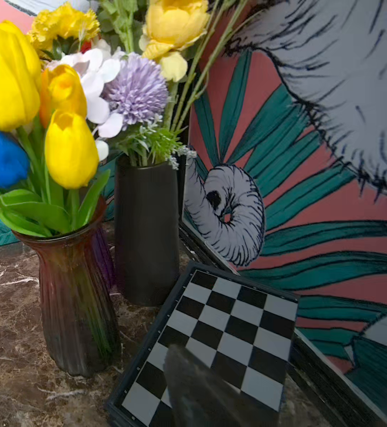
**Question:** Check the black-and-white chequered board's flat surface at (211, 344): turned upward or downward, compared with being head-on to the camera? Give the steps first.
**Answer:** Normal (right, down, forward): (0.04, -0.85, -0.52)
Result: Upward

